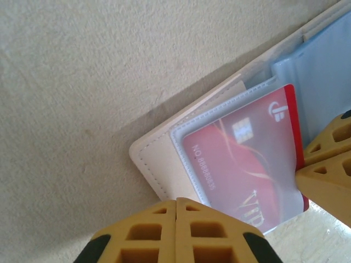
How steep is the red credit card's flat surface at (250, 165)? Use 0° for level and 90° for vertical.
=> 10°
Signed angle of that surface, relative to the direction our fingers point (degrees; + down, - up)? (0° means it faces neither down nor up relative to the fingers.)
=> -6
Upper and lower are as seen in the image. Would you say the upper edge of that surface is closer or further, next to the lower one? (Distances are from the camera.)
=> Closer
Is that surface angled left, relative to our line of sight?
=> No
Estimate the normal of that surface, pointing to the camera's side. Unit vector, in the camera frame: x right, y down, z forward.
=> [0.25, 0.33, -0.91]
